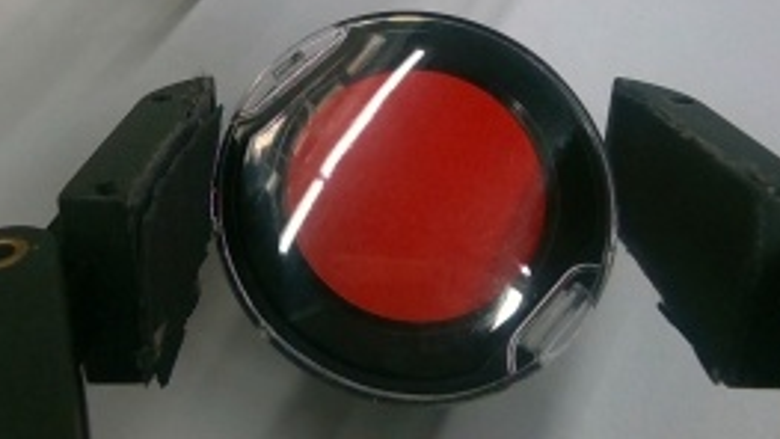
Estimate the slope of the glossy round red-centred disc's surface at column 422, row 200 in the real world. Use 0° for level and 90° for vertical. 3 degrees.
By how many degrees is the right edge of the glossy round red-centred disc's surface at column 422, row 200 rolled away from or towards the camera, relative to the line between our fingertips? 1 degree away from the camera.
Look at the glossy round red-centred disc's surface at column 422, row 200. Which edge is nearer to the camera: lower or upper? The lower edge.
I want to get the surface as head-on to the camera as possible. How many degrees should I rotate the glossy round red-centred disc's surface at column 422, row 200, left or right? Turn it 7 degrees left.
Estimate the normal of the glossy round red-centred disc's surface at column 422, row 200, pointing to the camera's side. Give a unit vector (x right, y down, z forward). [0.07, -0.24, -0.97]
